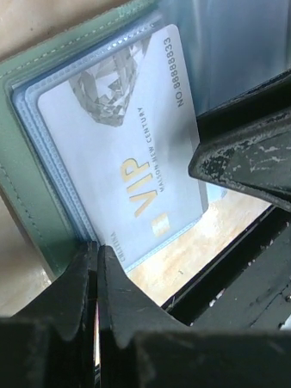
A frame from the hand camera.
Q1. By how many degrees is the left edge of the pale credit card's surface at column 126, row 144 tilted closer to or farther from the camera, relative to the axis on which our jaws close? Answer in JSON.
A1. {"direction": "closer", "degrees": 27}

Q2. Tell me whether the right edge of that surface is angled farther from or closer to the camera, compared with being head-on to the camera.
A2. farther

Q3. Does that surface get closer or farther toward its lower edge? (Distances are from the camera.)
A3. farther

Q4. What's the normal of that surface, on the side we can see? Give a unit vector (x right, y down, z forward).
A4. [0.55, 0.35, -0.76]

